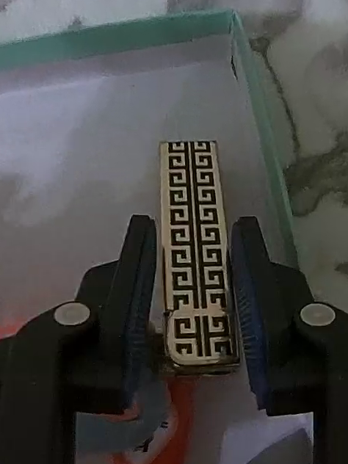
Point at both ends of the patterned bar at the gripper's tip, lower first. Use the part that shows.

(202, 372) and (188, 140)

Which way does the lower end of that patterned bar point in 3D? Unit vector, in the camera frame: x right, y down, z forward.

[0.03, 0.91, -0.41]

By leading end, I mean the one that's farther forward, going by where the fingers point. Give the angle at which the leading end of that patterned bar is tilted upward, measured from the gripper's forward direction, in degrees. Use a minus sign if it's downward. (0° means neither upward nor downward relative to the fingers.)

35

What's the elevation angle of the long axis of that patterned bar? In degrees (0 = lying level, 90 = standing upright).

12°.

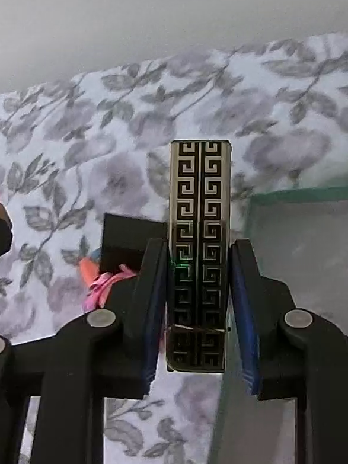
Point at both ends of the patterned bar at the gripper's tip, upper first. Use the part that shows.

(198, 140) and (196, 371)

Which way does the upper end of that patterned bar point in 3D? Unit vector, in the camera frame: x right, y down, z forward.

[0.02, -1.00, 0.09]

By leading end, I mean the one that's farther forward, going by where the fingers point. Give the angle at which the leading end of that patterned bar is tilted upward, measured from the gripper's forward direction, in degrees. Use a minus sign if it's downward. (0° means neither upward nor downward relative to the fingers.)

58

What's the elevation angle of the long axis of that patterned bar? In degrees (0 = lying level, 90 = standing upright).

21°.

